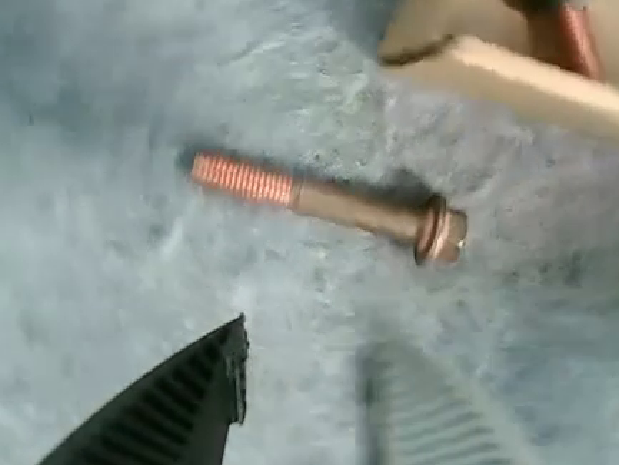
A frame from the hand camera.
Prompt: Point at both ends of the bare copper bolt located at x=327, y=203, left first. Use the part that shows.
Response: x=192, y=166 and x=464, y=240

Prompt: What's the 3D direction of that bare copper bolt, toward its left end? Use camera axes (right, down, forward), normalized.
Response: x=-0.96, y=-0.26, z=-0.13

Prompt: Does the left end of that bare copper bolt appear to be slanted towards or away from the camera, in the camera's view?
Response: Towards the camera.

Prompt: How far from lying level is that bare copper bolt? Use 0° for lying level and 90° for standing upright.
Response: 0°.

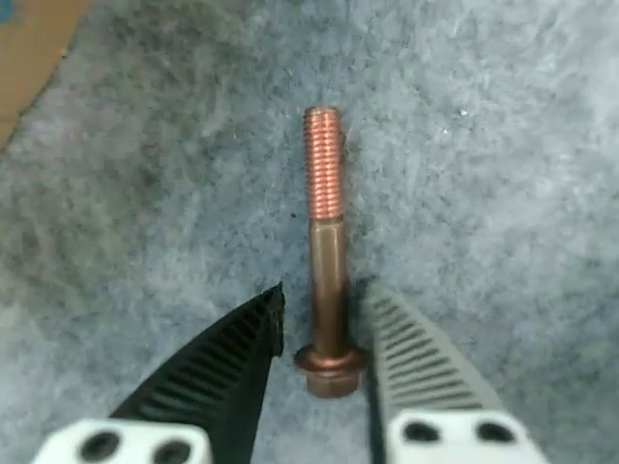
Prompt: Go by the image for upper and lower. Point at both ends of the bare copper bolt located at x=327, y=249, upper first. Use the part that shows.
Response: x=324, y=106 and x=331, y=396

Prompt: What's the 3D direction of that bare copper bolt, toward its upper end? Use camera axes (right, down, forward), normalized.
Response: x=-0.03, y=-1.00, z=-0.08

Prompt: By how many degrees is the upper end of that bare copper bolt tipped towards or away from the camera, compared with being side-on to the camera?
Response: Towards the camera by 8°.

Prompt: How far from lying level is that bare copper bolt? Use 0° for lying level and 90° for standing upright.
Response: 9°.

